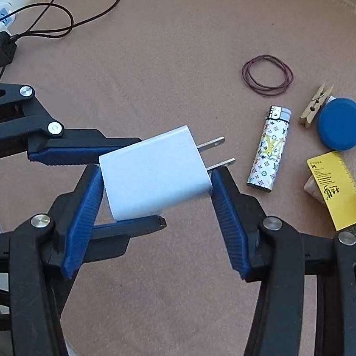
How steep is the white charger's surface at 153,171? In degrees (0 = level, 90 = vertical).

6 deg

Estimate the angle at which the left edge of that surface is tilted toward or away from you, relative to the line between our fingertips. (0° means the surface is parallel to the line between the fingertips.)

5 deg away

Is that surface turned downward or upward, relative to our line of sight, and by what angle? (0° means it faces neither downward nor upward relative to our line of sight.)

18 deg up

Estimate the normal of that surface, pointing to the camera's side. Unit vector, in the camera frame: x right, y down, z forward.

x=-0.01, y=-0.28, z=-0.96

